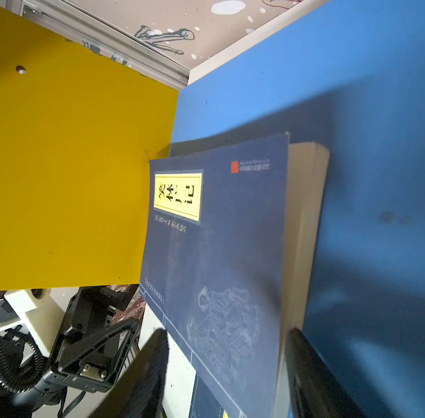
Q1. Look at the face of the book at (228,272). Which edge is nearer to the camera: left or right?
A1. right

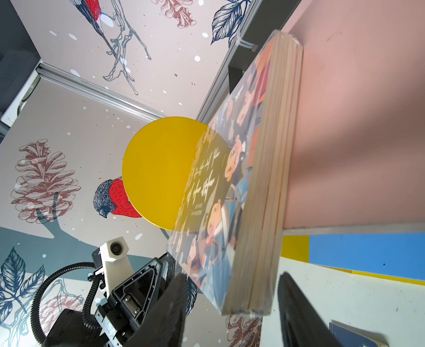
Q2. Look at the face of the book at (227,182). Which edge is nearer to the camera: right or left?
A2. right

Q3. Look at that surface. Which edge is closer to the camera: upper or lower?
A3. lower

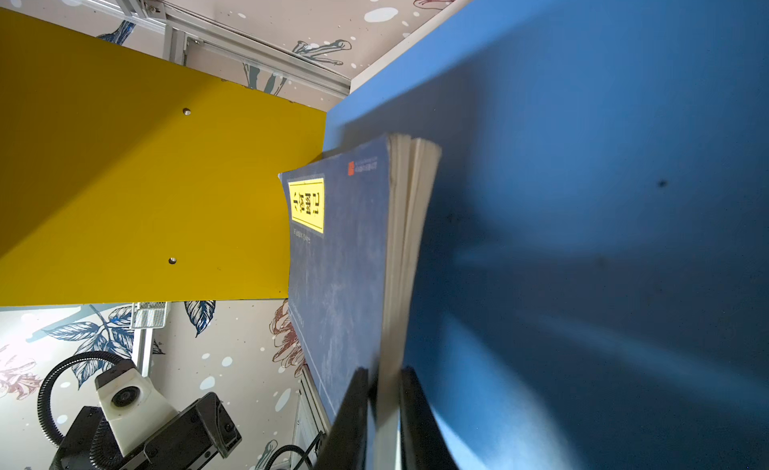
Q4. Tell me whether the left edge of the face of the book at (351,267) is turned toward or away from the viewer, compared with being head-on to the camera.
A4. away

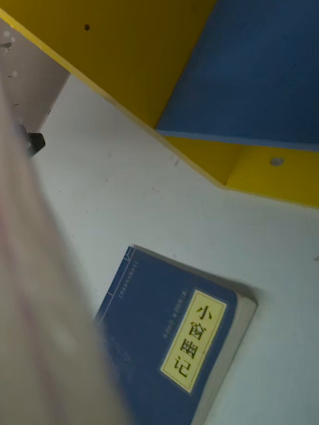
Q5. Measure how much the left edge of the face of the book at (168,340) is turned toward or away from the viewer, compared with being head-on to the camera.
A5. 30 degrees away

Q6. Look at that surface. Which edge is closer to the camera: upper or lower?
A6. lower

